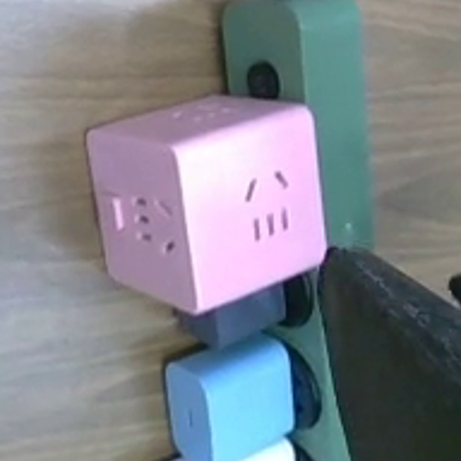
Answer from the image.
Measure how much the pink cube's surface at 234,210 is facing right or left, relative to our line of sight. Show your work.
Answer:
Normal (right, down, forward): [0.62, 0.17, -0.77]
Result: 39 degrees right
